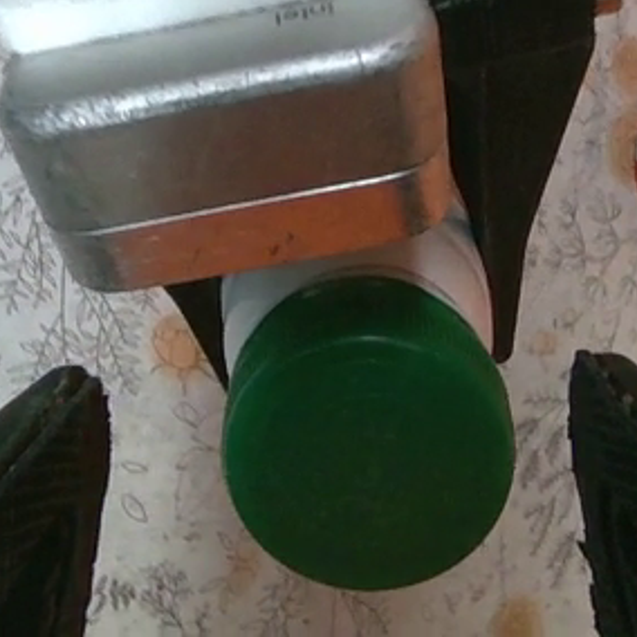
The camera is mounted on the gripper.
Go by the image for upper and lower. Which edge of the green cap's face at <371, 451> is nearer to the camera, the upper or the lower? the upper edge
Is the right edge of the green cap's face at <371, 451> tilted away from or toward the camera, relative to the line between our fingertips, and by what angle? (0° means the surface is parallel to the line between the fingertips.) 0°
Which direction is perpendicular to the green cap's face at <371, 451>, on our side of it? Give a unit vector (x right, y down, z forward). (-0.02, 0.42, -0.91)
